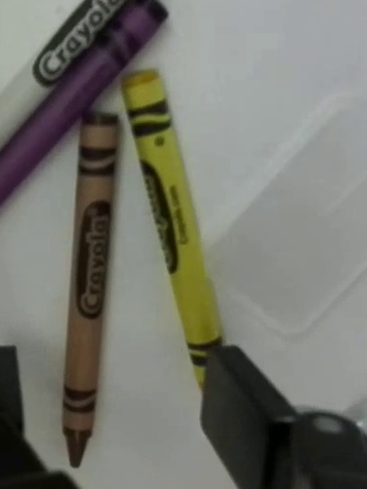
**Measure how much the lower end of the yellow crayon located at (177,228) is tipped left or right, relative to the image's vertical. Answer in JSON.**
{"direction": "right", "degrees": 14}

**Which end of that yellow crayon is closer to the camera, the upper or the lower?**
the upper end

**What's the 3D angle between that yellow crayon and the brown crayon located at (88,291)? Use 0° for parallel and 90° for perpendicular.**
19 degrees

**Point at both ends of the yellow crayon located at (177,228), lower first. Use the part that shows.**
(216,384) and (138,70)

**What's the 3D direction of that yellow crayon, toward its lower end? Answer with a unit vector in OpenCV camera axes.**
x=0.23, y=0.92, z=0.32

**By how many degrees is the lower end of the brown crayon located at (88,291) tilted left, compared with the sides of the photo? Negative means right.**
4

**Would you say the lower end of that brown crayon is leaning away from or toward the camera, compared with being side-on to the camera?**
away

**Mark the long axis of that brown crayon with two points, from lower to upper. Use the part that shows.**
(76,468) and (100,112)

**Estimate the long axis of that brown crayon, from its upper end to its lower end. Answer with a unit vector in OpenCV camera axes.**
x=-0.10, y=0.97, z=0.24

